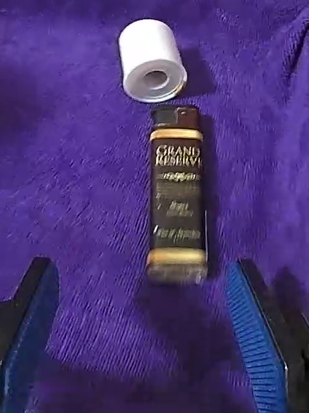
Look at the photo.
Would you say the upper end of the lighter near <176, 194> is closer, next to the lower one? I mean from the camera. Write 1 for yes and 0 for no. 0
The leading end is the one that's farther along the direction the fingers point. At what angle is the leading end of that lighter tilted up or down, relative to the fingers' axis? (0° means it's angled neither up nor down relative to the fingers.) up by 44 deg
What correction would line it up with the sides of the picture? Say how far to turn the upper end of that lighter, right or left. 0 deg
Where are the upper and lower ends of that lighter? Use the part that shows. <176, 106> and <176, 283>
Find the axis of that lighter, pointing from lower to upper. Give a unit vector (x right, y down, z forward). x=0.03, y=-0.91, z=0.42
